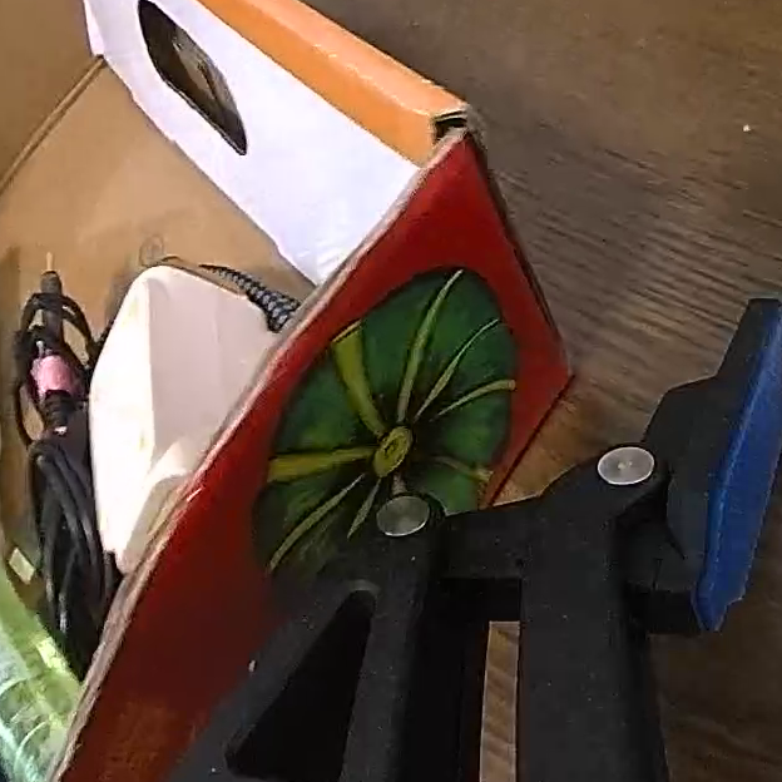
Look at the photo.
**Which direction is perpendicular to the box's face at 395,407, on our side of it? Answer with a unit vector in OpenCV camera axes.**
[0.69, 0.46, -0.56]

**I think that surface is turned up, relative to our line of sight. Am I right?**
no

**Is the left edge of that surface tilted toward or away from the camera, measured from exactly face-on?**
toward the camera

